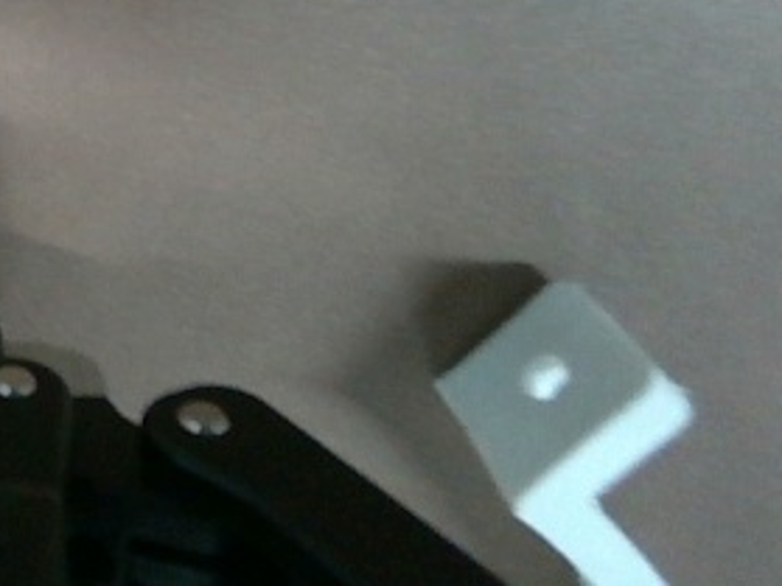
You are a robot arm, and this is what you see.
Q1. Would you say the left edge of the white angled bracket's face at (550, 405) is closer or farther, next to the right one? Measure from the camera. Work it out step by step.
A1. Normal (right, down, forward): (-0.61, -0.54, -0.58)
Result: Farther

